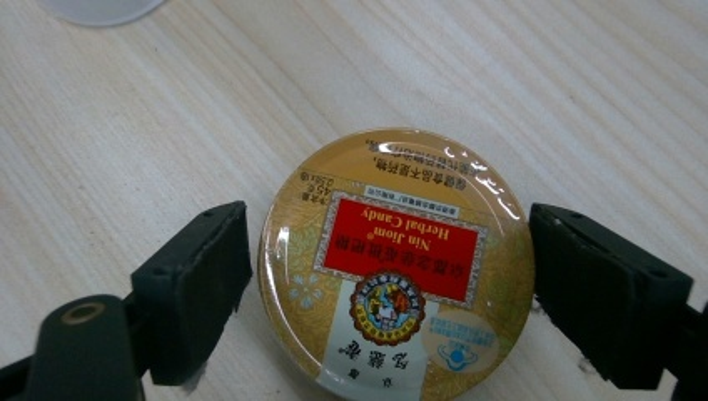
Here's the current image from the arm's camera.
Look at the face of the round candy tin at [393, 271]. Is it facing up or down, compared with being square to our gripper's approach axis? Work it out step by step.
Normal (right, down, forward): x=0.00, y=-0.15, z=-0.99
Fingers: x=-0.01, y=-0.31, z=0.95
Result: Up.
